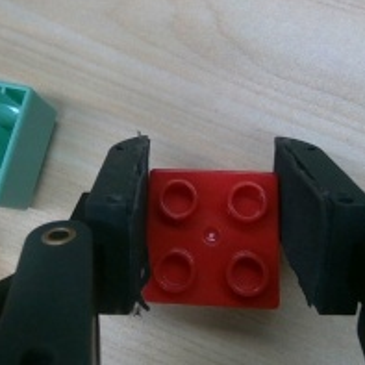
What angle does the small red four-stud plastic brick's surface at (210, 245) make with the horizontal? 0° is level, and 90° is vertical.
1 degree
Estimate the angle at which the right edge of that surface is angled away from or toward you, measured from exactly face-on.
1 degree toward
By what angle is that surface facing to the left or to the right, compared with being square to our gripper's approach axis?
7 degrees left
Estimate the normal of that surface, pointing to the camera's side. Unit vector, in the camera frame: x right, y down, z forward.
[-0.08, -0.13, -0.99]
